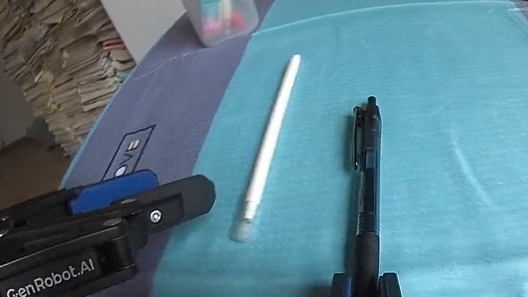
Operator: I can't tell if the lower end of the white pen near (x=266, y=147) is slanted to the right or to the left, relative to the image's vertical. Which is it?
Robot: To the left
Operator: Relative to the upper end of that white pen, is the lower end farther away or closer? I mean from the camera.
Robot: Closer
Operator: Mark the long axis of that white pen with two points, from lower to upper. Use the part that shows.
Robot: (x=242, y=242) and (x=297, y=54)
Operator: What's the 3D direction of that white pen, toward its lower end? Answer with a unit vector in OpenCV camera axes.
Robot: [-0.21, 0.73, -0.65]
